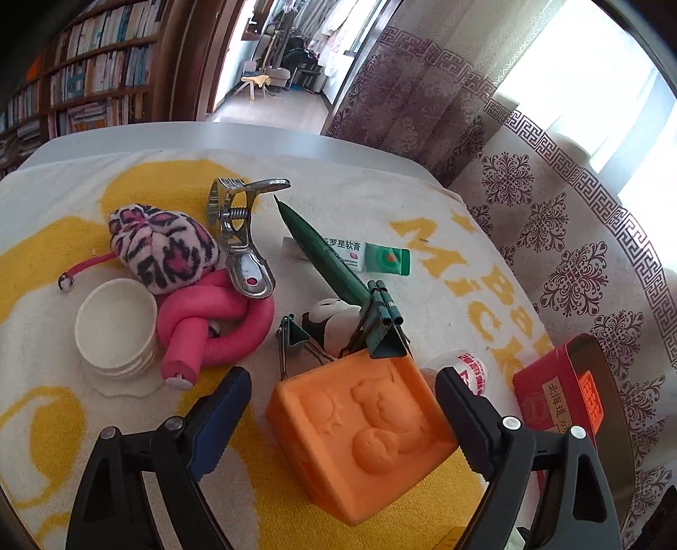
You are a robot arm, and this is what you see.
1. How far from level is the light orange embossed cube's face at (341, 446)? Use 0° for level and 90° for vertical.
4°
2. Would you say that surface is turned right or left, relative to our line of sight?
right
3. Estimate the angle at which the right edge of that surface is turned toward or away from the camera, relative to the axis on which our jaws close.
away from the camera by 15°
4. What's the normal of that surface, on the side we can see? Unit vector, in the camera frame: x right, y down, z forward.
(0.27, -0.64, -0.72)
